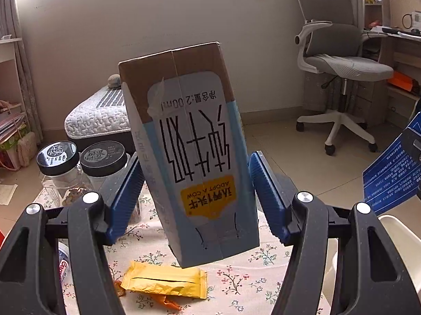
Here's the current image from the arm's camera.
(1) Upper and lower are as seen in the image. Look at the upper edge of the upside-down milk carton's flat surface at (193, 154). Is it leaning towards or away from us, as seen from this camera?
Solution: Towards.
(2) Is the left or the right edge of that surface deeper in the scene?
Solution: The right edge.
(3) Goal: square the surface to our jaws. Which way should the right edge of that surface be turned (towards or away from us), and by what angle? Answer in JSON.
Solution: {"turn": "towards", "degrees": 9}
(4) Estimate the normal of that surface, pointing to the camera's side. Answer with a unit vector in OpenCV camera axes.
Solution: (0.22, 0.24, -0.95)
